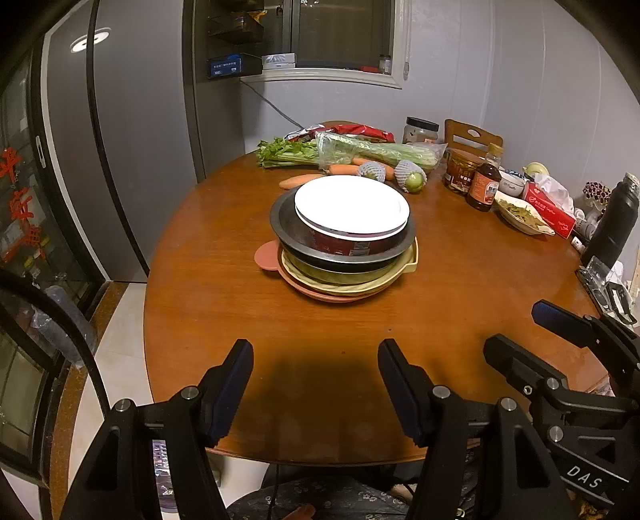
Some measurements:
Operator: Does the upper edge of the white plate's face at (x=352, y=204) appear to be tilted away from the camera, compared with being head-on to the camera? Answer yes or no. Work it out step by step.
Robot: Normal (right, down, forward): [0.05, -0.71, -0.71]
Result: yes
